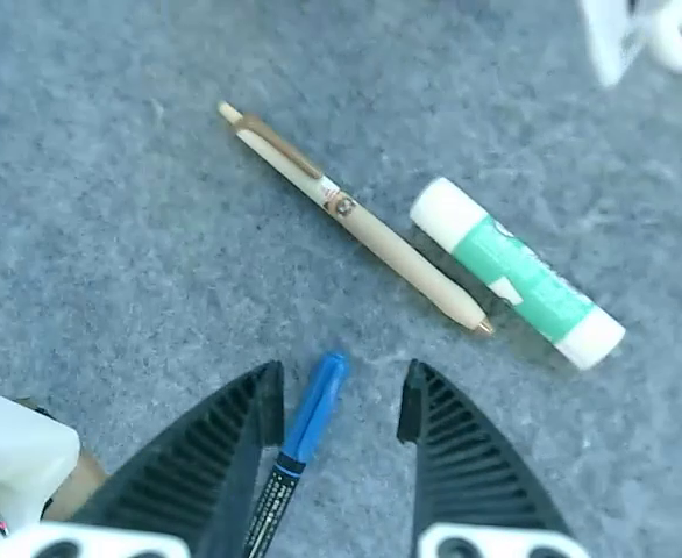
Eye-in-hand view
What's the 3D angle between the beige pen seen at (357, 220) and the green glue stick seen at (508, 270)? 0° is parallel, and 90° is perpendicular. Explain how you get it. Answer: Ends: right (491, 333); left (220, 104)
Axis, left to right (right, down, forward): (0.74, 0.65, -0.18)
Other ends: right (605, 355); left (422, 193)
Other axis, left to right: (0.67, 0.69, -0.26)
Result: 6 degrees
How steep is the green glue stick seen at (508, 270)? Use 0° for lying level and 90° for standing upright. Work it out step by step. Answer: Ends: right (605, 355); left (422, 193)
Axis, left to right (right, down, forward): (0.67, 0.69, -0.26)
Up: (-0.13, -0.19, -0.97)
Result: 2 degrees
